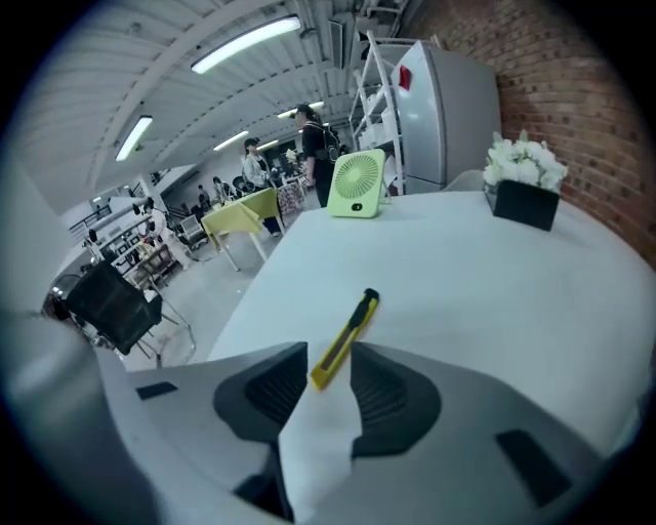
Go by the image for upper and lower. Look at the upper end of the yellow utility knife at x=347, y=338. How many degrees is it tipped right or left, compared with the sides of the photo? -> right by 34 degrees
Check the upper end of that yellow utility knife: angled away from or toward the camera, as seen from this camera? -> away from the camera
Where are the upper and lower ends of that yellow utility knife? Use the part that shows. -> x=376, y=291 and x=313, y=386
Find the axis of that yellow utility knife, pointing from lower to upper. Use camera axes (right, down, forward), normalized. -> x=0.59, y=-0.62, z=0.52
